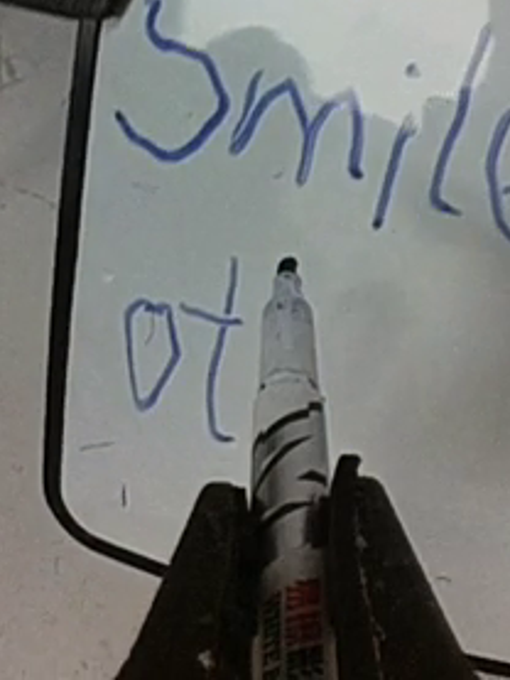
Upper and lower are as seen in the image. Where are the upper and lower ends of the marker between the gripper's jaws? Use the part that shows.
column 282, row 259 and column 298, row 679

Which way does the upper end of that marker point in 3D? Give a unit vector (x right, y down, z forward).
(0.01, -0.58, 0.81)

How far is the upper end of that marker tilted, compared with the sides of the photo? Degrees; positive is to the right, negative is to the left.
-2

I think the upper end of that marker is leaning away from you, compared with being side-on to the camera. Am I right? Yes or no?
yes

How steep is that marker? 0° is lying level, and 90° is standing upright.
25°

